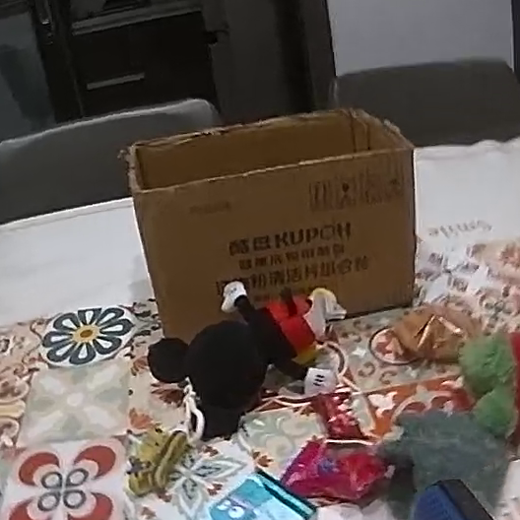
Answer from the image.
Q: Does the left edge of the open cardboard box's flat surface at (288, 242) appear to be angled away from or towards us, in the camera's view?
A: Towards.
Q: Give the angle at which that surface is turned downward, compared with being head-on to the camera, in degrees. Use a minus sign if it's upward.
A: 27
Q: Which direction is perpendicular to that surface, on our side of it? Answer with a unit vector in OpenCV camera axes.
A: [0.18, 0.47, -0.87]
